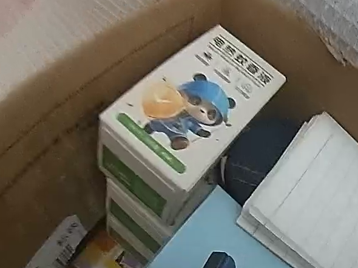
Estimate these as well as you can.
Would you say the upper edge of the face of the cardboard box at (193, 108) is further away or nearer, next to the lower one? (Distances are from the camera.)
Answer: further away
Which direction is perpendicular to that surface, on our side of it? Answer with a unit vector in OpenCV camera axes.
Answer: [0.20, -0.49, -0.85]
